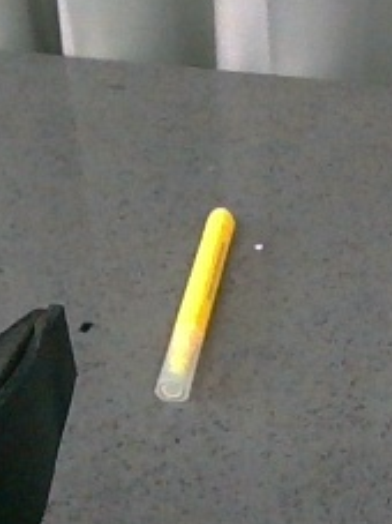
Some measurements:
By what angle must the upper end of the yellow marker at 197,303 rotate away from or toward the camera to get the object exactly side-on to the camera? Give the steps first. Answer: Ends: upper 224,208; lower 169,402
Axis, lower to upper (right, down, forward): (0.20, -0.67, 0.71)
Result: turn it toward the camera by 44°
